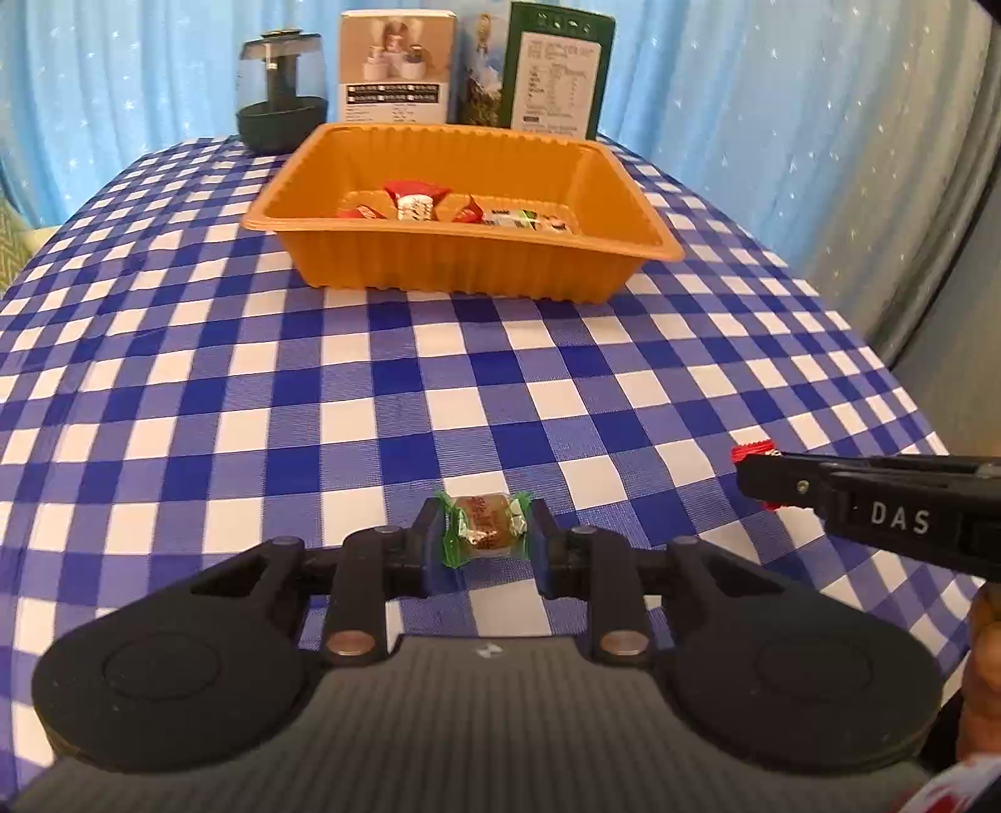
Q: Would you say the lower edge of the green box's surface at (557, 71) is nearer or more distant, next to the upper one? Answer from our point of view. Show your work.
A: Normal (right, down, forward): x=0.31, y=0.72, z=-0.62
Result: more distant
